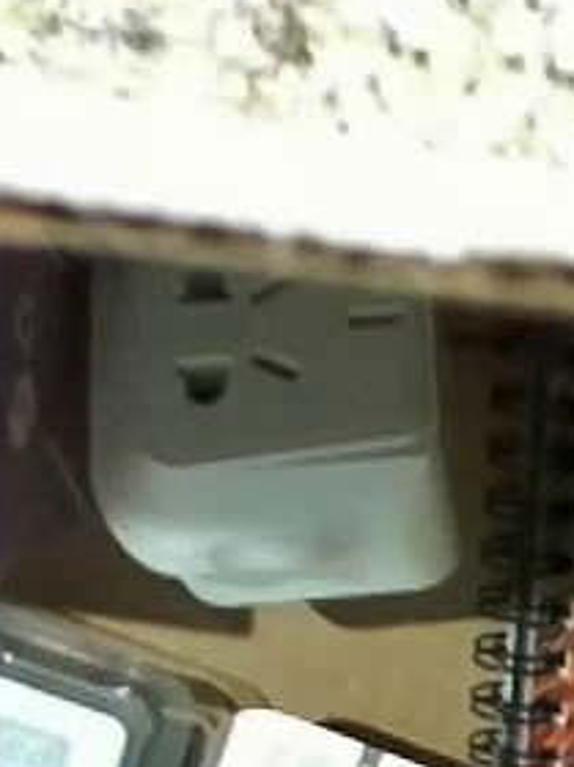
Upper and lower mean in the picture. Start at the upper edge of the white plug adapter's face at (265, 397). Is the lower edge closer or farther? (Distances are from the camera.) closer
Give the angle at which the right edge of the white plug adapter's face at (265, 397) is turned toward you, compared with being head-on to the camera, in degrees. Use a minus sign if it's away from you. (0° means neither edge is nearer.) 14
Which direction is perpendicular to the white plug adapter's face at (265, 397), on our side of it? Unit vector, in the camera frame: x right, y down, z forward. (-0.19, -0.52, -0.83)
